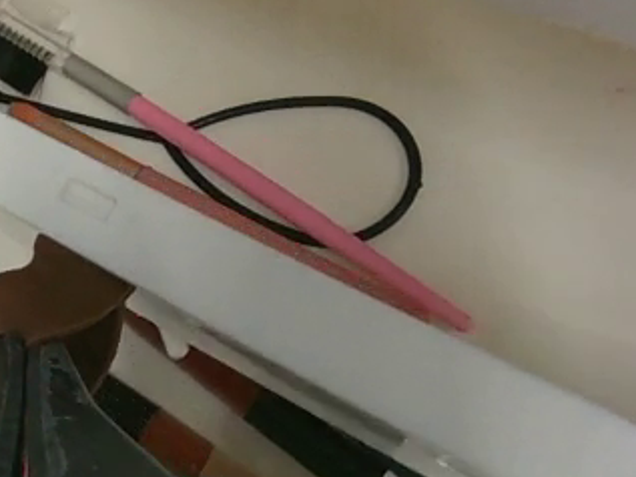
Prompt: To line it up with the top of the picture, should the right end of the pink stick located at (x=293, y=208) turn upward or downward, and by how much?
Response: turn it up by 34 deg

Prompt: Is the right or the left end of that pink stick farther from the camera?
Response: left

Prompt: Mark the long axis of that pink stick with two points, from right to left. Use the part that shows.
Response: (x=470, y=327) and (x=130, y=101)

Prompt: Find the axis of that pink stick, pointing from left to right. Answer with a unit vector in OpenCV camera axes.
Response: [0.81, 0.57, -0.11]

